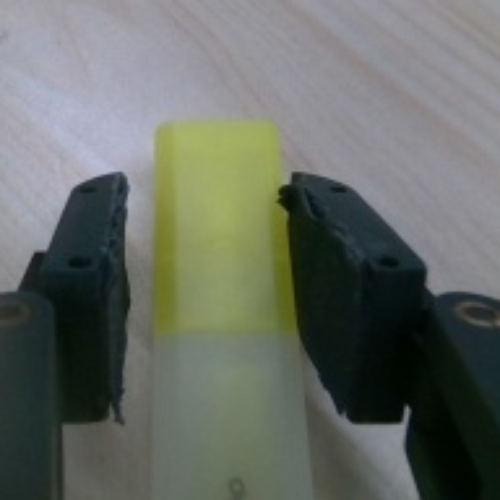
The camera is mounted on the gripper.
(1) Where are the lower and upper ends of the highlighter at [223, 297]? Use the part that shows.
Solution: [235, 499] and [212, 118]
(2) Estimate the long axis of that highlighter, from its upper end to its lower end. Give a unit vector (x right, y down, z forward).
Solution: [0.07, 0.95, -0.31]
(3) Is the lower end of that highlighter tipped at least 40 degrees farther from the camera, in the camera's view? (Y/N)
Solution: N
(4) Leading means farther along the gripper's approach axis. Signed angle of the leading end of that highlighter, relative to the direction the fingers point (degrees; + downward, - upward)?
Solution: -47
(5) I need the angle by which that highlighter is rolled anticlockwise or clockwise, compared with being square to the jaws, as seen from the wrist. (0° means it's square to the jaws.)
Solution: 1 degree anticlockwise
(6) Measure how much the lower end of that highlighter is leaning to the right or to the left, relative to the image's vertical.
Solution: 3 degrees right
